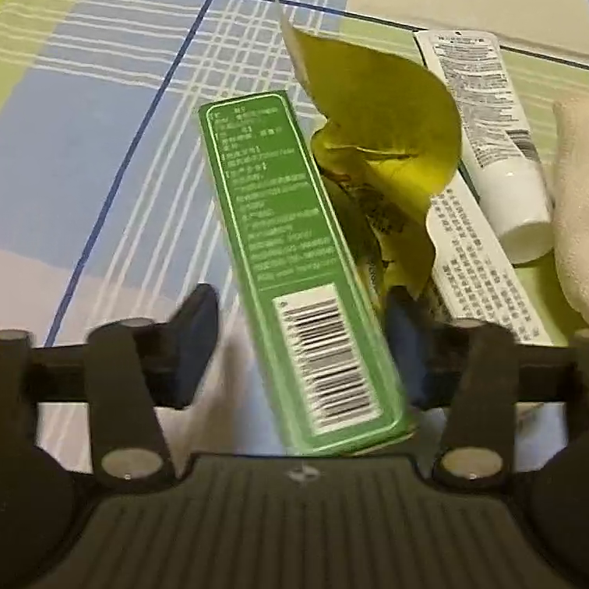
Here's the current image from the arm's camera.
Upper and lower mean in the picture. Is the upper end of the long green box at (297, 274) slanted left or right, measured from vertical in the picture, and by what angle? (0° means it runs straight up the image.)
18° left

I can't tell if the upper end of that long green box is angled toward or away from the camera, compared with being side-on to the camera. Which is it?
away

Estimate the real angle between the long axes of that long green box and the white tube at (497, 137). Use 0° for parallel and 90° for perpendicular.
24°

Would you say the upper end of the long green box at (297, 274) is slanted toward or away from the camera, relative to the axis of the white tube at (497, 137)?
toward

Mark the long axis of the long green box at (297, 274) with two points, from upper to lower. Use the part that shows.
(241, 93) and (356, 453)

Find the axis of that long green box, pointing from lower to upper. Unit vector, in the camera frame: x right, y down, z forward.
[-0.28, -0.89, 0.36]

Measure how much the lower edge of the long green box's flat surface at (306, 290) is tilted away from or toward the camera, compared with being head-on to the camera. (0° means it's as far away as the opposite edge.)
22° toward

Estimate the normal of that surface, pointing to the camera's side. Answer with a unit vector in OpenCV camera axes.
[-0.02, -0.37, -0.93]

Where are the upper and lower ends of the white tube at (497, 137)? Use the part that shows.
(455, 16) and (533, 260)

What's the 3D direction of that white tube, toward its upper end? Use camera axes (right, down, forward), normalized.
[0.06, -0.81, 0.59]

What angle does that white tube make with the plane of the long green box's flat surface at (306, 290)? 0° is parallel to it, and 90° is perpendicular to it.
14°

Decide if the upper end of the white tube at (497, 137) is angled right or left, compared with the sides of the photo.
left

